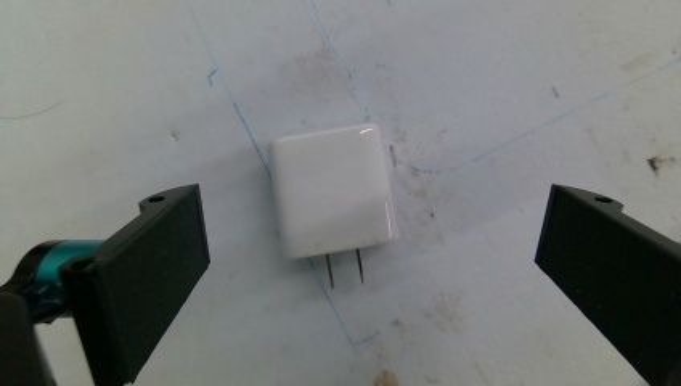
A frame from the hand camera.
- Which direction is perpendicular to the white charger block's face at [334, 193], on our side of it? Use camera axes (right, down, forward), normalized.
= (-0.01, -0.11, -0.99)
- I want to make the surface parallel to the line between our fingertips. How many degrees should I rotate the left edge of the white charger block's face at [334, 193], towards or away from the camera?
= Turn it 1 degree towards the camera
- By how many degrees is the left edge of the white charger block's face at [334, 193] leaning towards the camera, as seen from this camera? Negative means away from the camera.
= -1
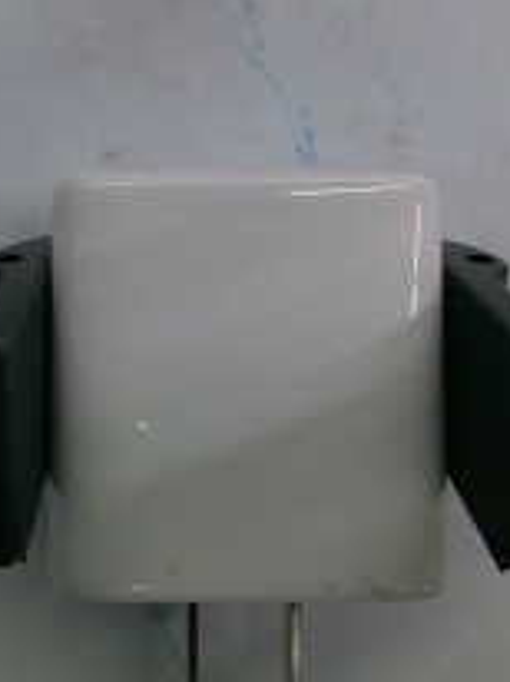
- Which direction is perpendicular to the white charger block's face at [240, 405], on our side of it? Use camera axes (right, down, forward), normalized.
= (0.09, 0.08, -0.99)
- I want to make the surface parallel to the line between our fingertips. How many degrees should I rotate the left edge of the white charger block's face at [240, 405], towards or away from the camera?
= Turn it 1 degree towards the camera
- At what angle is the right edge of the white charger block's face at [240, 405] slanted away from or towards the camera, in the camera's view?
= 4 degrees away from the camera
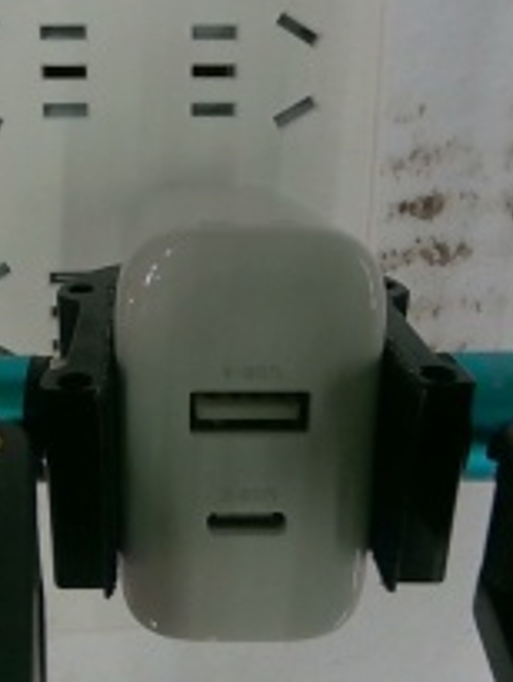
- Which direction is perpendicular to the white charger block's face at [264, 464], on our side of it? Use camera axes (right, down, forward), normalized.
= (0.17, 0.27, -0.95)
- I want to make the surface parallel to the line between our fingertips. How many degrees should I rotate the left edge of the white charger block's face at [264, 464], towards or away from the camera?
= Turn it 1 degree away from the camera
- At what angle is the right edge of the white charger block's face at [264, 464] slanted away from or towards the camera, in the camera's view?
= 11 degrees away from the camera
